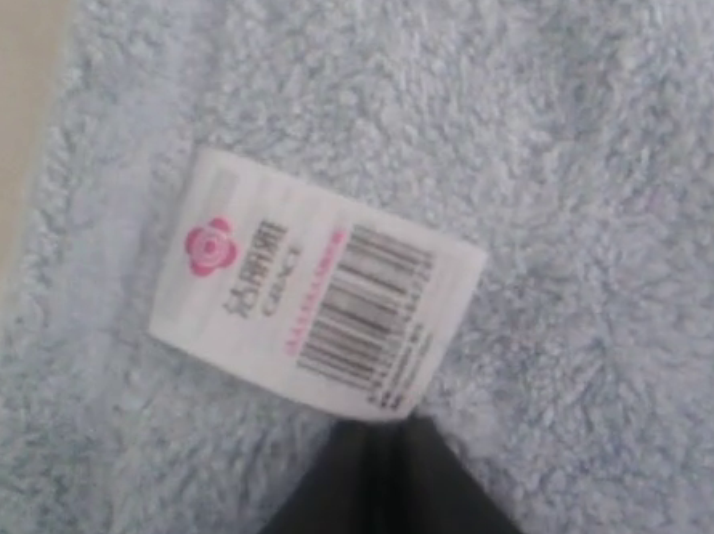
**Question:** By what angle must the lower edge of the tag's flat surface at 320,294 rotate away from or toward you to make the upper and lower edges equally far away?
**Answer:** Turn it away from me by 2 deg

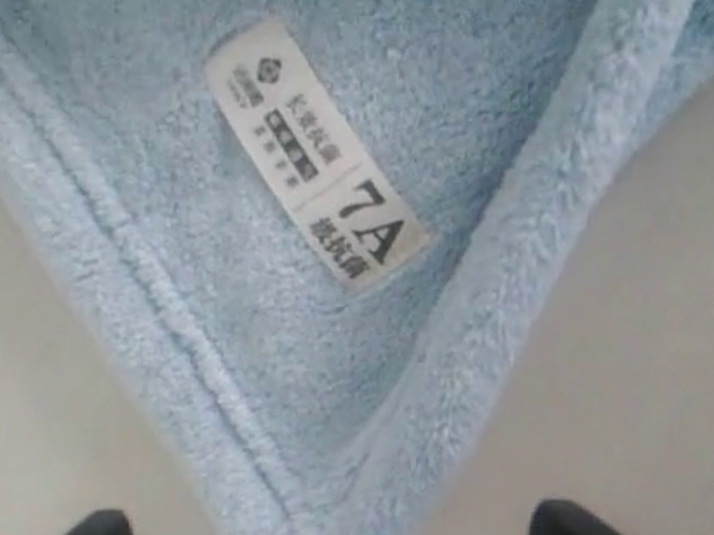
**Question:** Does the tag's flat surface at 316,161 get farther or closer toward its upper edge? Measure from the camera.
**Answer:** Farther

